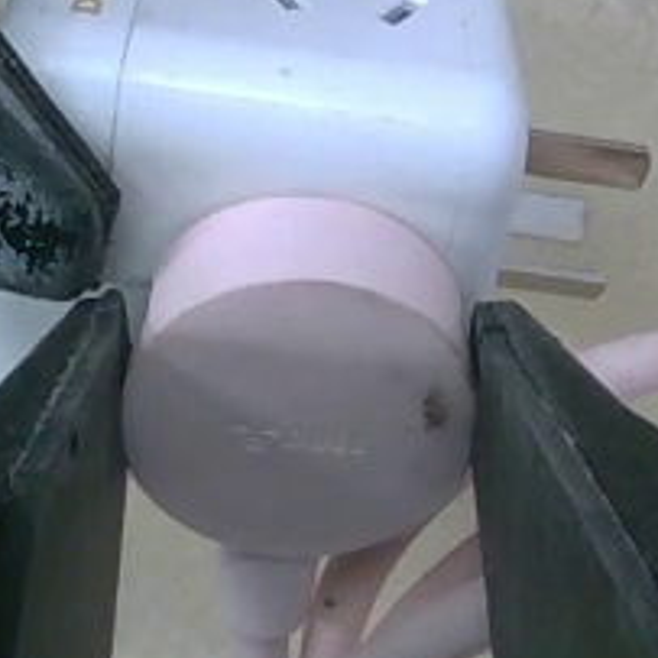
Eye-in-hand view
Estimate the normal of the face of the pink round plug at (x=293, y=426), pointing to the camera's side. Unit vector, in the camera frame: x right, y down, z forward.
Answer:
[0.02, 0.63, -0.77]
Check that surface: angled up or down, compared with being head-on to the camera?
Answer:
down
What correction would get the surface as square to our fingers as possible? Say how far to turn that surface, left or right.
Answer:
turn it 1° left
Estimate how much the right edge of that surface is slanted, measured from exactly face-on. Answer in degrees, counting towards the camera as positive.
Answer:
0
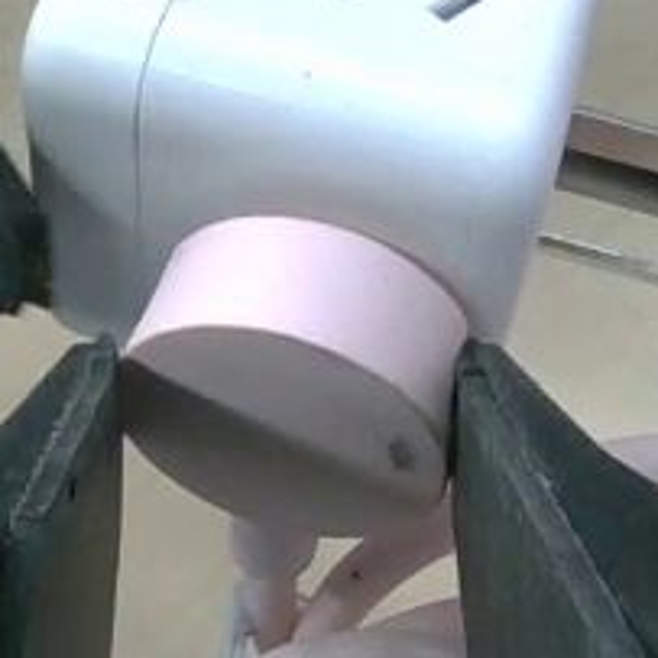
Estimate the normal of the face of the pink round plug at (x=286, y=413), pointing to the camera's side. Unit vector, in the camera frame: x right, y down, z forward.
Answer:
[-0.23, 0.64, -0.73]
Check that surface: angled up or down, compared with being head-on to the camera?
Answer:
down
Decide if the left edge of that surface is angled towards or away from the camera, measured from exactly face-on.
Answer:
away from the camera
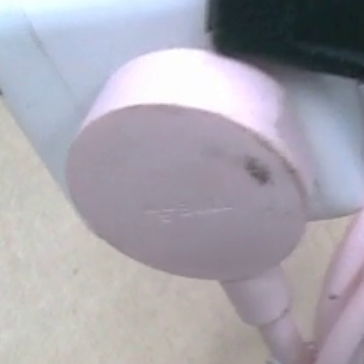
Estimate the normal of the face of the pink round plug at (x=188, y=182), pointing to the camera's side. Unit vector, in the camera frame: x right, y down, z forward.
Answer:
[-0.30, 0.61, -0.73]
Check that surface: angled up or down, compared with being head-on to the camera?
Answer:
down
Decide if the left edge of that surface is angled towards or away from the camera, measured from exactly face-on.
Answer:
away from the camera
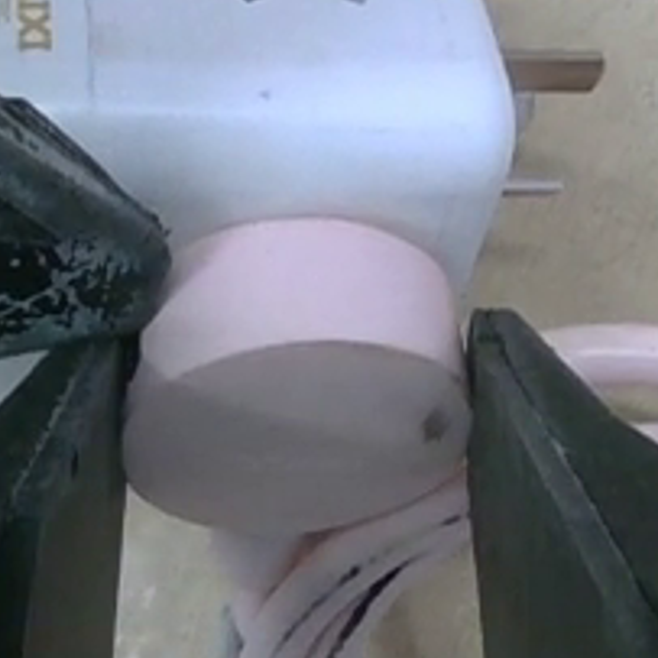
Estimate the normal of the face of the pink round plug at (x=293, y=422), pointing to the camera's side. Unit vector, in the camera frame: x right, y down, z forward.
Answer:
[0.09, 0.68, -0.72]
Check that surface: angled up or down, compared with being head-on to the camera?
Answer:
down
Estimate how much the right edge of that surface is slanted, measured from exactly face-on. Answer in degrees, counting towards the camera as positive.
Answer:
-6
